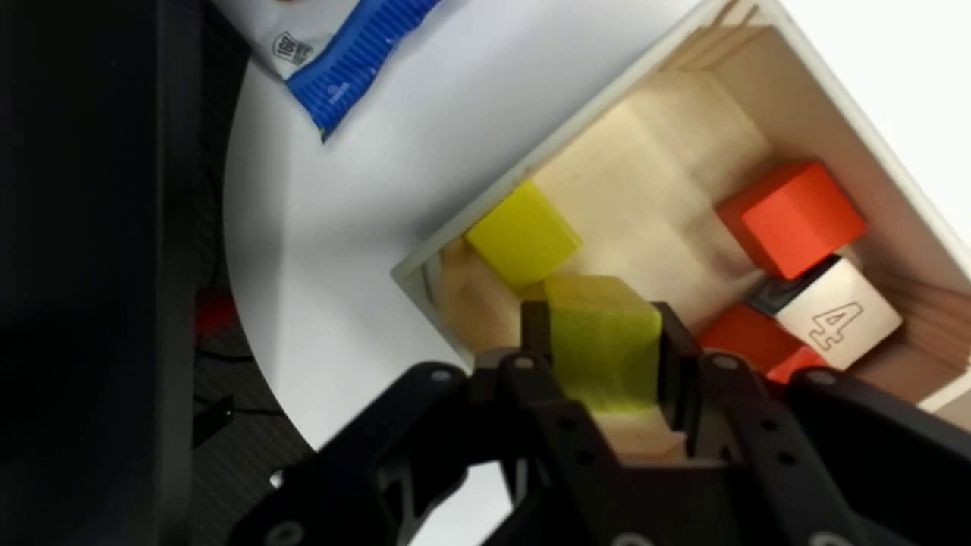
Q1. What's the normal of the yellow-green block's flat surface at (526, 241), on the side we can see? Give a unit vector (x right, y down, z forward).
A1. (-0.04, 0.11, -0.99)

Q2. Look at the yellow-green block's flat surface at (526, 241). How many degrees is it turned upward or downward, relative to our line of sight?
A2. 3° downward.

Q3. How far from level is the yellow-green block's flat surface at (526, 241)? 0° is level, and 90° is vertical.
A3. 6°.

